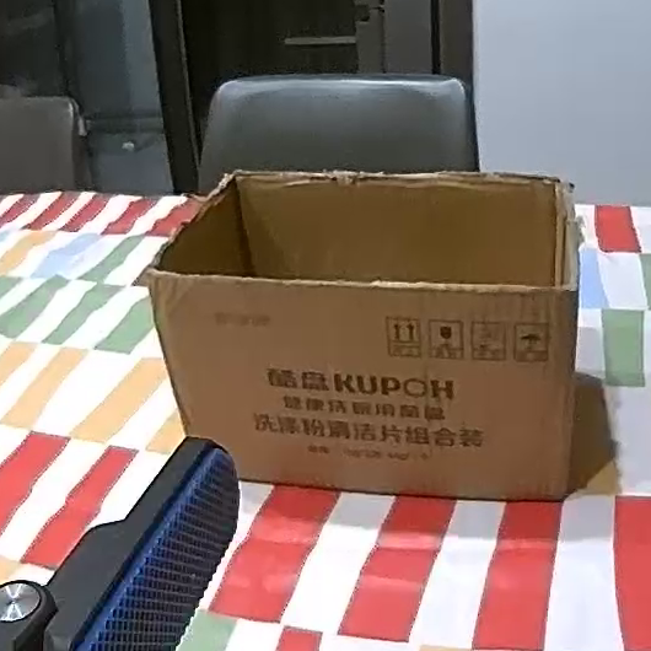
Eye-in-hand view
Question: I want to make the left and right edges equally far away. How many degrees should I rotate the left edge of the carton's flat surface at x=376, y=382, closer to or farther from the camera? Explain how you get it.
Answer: Normal (right, down, forward): (-0.25, 0.56, -0.79)
Result: Turn it 14 degrees closer to the camera

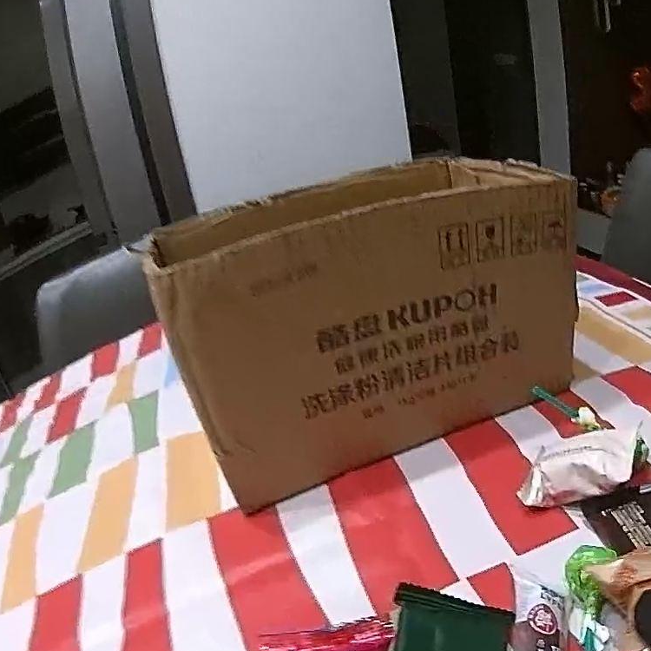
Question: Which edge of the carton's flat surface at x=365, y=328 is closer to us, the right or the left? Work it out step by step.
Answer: Normal (right, down, forward): (0.29, 0.33, -0.90)
Result: Left

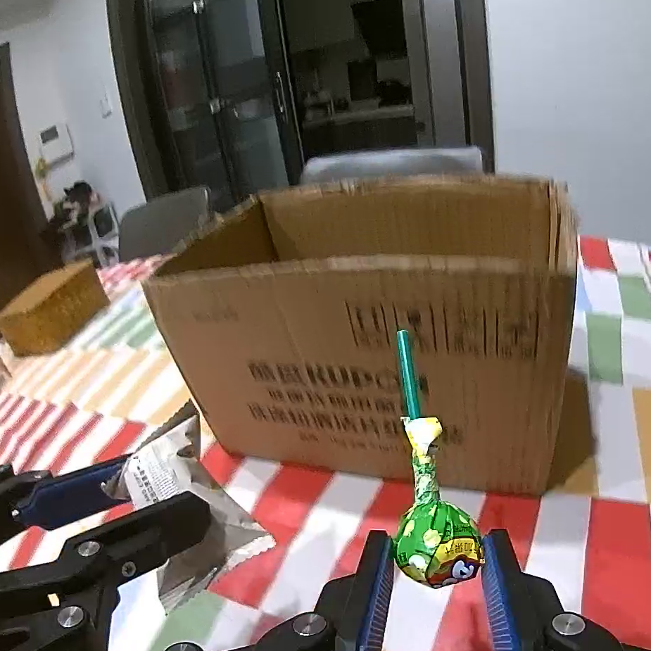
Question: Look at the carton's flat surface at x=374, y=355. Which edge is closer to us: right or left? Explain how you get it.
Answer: Normal (right, down, forward): (-0.40, 0.57, -0.72)
Result: Right

